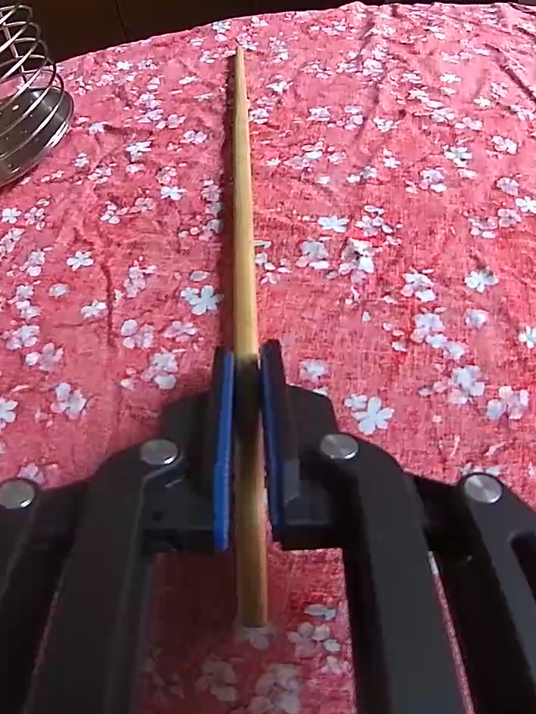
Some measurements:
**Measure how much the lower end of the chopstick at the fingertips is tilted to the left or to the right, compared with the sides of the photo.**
Right by 1 degree.

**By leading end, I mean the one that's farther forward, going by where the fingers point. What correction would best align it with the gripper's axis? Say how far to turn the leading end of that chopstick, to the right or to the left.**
Turn it right by 2 degrees.

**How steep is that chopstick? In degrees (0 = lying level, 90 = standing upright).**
0 degrees.

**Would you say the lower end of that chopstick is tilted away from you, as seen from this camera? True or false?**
False.

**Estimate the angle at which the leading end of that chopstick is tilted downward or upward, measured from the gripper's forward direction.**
Up by 35 degrees.

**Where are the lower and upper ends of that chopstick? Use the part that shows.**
253,626 and 238,46

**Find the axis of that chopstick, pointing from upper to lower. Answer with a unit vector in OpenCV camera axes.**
[0.05, 0.90, -0.44]

